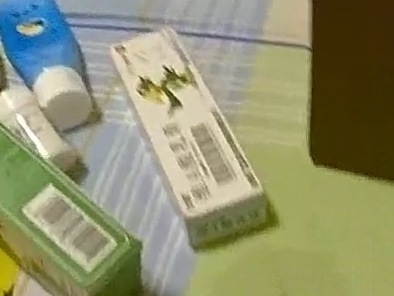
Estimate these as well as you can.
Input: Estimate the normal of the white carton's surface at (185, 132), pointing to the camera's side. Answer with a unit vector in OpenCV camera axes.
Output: [-0.10, -0.64, -0.76]
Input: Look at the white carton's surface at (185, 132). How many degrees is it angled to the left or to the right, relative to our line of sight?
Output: Left by 9 degrees
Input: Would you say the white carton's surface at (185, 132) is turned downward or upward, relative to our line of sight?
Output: Up
